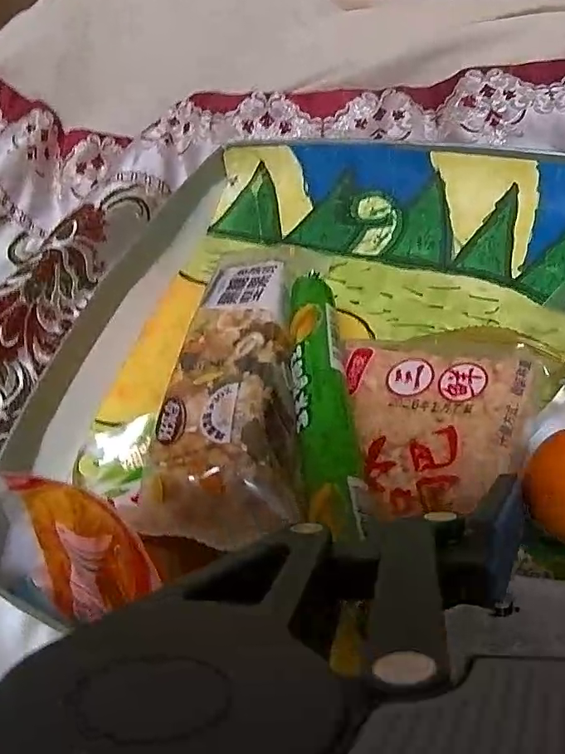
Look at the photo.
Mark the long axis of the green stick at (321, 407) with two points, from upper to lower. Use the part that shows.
(309, 273) and (341, 540)
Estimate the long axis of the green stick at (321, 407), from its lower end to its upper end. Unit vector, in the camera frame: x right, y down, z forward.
(-0.03, -0.67, 0.74)
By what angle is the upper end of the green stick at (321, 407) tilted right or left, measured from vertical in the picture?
7° left
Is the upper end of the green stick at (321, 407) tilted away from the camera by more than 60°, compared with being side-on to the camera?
No
